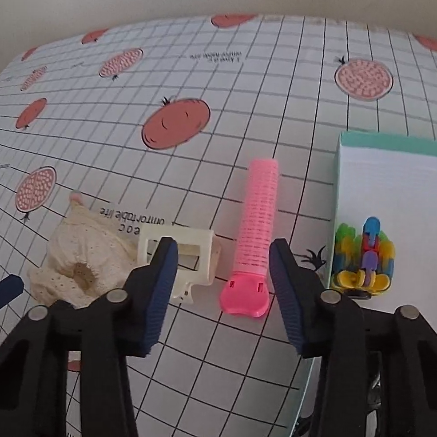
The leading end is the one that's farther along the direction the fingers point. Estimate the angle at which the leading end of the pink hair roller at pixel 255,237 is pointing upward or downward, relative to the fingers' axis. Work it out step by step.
Ends: upper 265,158; lower 243,316
Axis, lower to upper (right, down, forward): [0.18, -0.91, 0.38]
Fingers: [0.00, -0.41, 0.91]
Result: Up by 43 degrees.
